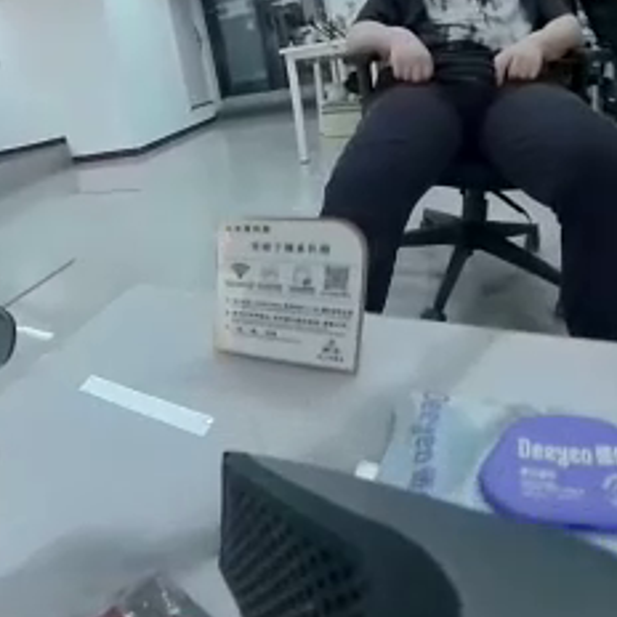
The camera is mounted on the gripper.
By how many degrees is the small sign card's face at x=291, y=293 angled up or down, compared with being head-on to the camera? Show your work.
Normal (right, down, forward): (-0.17, 0.20, -0.97)
Result: 10 deg down
